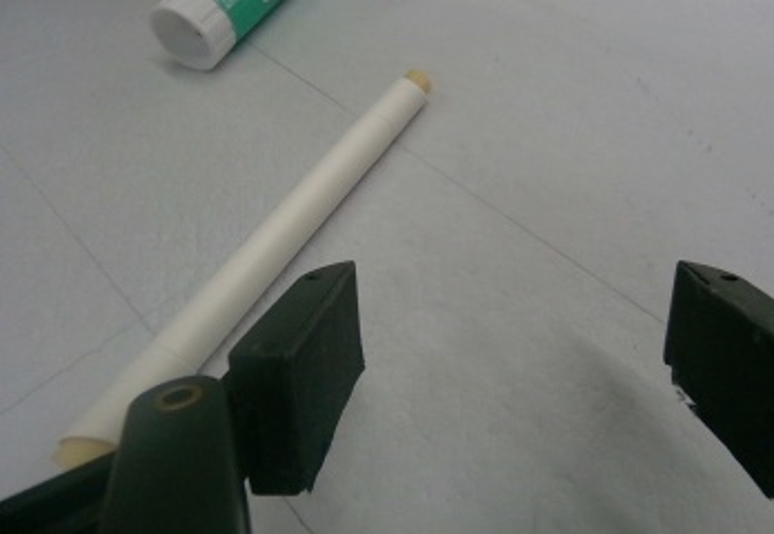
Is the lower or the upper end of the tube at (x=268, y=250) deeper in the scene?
Upper.
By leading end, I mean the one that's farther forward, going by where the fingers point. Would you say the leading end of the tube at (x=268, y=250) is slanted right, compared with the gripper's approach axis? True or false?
True.
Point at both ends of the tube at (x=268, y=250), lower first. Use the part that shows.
(x=65, y=469) and (x=428, y=77)
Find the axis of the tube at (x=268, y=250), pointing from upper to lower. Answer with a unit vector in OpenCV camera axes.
[-0.53, 0.74, -0.42]
